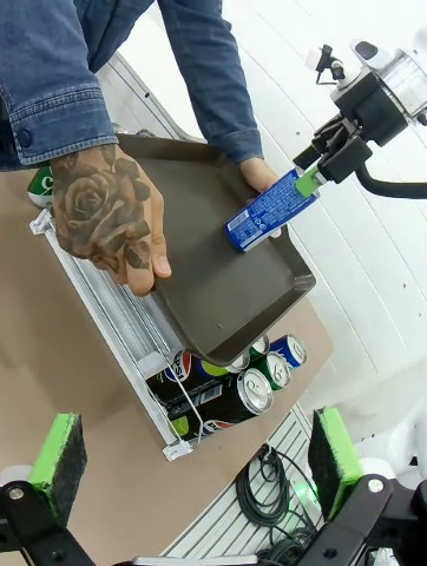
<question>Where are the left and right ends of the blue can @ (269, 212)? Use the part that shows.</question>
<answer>(231, 241) and (308, 183)</answer>
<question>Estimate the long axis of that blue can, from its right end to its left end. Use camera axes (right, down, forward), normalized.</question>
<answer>x=-0.72, y=0.50, z=0.48</answer>
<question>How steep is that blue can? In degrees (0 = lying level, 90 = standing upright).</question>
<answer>87°</answer>
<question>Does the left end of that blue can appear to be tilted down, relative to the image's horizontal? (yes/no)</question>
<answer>yes</answer>
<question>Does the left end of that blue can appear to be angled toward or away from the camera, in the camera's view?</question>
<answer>away</answer>
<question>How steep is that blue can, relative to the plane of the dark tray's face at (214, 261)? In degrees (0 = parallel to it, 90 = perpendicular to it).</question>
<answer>88°</answer>
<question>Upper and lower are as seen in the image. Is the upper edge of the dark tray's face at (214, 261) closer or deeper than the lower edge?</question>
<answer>deeper</answer>
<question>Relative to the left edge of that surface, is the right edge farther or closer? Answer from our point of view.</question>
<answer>farther</answer>
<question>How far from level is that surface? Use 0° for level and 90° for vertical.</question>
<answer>1°</answer>
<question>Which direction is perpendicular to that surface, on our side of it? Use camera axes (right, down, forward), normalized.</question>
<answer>x=0.71, y=-0.49, z=-0.51</answer>
